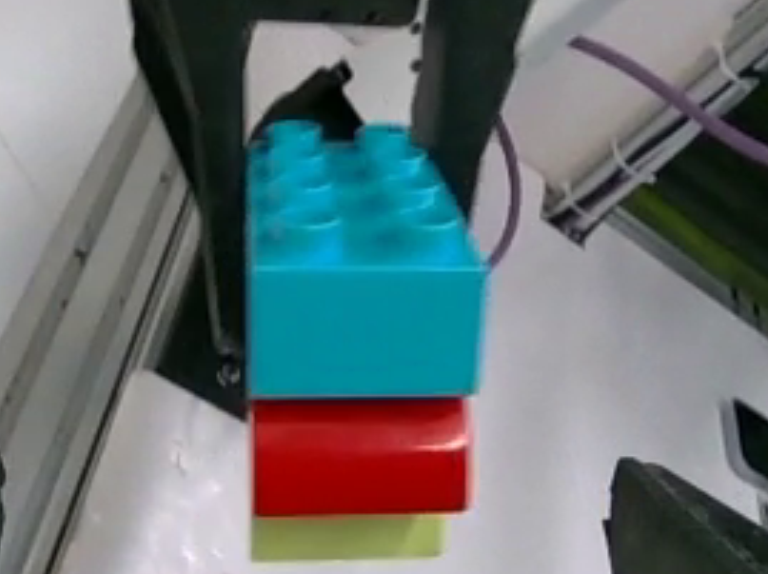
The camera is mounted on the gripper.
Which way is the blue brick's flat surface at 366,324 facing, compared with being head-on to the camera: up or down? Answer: down
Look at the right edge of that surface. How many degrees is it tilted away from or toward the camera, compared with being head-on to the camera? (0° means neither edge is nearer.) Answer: 5 degrees away from the camera
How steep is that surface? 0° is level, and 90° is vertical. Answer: 64 degrees
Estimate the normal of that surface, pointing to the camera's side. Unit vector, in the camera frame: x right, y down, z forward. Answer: x=0.10, y=0.33, z=-0.94
